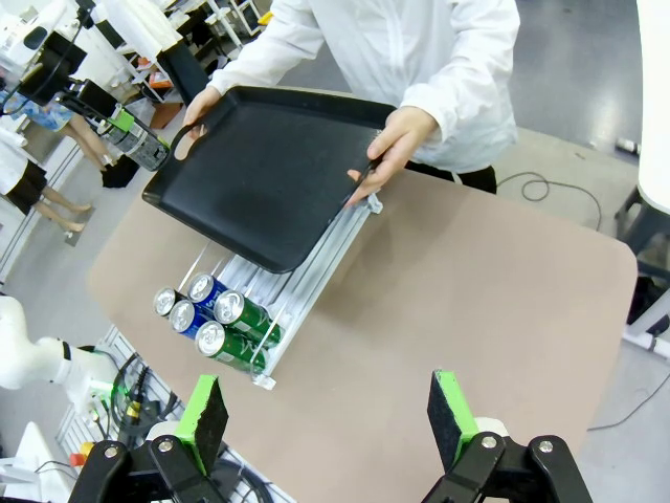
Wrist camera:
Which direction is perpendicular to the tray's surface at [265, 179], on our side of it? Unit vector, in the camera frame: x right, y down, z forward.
(-0.37, -0.44, -0.82)

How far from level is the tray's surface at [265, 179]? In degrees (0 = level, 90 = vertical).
2°

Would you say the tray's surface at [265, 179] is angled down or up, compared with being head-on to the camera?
up

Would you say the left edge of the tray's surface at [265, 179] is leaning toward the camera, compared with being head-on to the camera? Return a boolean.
false

